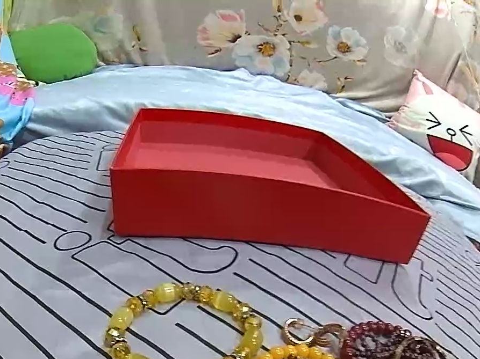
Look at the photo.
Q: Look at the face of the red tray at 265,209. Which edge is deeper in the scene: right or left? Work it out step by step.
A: Normal (right, down, forward): [0.18, 0.42, -0.89]
Result: Right.
